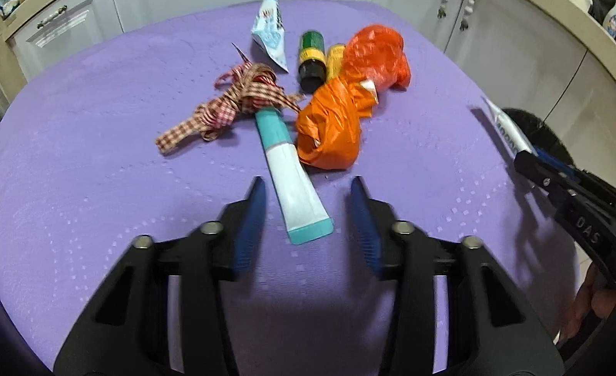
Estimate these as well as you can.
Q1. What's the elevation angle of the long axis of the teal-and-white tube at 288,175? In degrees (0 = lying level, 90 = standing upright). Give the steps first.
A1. Ends: upper 264,108; lower 314,240
Axis, lower to upper (right, down, forward): [-0.36, -0.89, 0.28]
Up: [0.04, -0.44, -0.90]
Result: 8 deg

